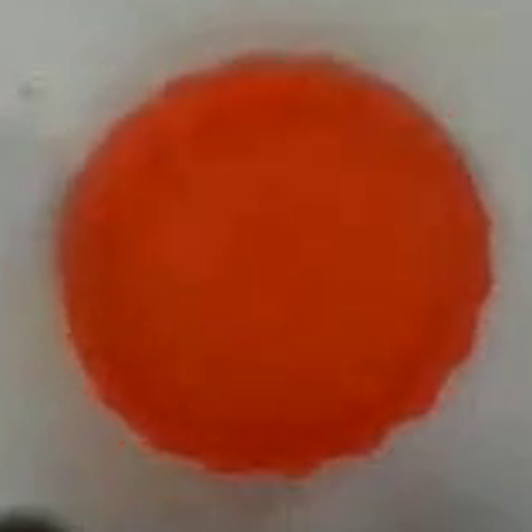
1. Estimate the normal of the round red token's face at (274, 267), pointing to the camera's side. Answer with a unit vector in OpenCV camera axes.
[0.17, 0.41, -0.90]
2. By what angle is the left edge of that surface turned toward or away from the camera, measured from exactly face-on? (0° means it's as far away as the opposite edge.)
11° toward the camera.
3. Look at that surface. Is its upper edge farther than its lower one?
No.
